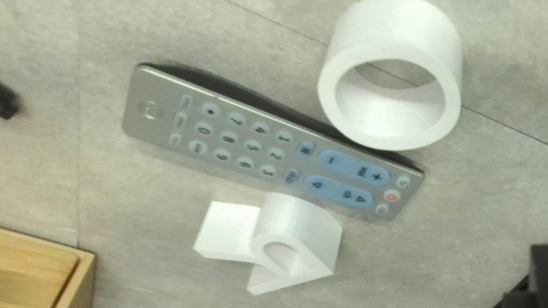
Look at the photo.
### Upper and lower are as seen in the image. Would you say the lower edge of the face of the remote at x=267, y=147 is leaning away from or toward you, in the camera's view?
Away

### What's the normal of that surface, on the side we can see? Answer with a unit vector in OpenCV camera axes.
[-0.15, 0.67, -0.72]

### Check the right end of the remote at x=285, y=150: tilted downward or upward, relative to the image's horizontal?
Down

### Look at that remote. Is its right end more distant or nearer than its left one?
More distant

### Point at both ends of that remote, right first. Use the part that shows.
x=414, y=202 and x=127, y=86

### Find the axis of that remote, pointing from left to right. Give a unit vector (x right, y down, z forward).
[0.92, 0.36, 0.12]

